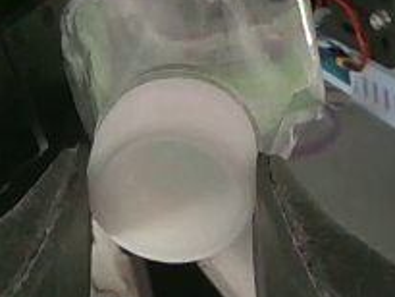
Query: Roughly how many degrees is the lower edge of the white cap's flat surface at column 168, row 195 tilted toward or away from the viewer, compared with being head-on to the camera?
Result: 27° away from the viewer
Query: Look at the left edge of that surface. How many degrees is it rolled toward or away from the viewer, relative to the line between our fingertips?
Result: 3° away from the viewer
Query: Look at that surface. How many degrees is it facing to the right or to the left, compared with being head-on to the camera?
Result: 5° to the left
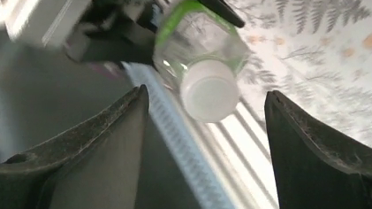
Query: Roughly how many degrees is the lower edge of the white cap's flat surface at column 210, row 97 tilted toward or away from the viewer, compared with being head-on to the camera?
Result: 26° away from the viewer
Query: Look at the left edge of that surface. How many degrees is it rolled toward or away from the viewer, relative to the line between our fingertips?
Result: 6° toward the viewer
